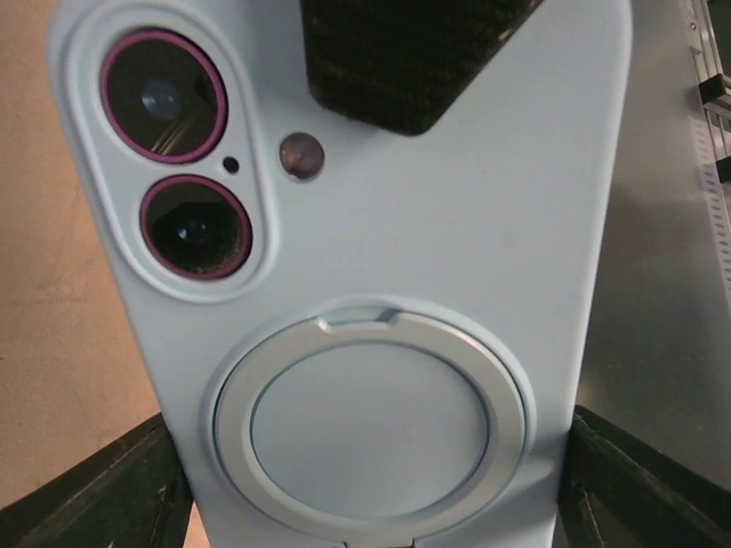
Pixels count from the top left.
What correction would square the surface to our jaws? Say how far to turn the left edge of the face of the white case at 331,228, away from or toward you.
turn it 1 degree away from me
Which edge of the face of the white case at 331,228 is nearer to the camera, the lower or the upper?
upper
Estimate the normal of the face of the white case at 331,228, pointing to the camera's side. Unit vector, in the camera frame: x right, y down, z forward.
[0.01, 0.41, -0.91]
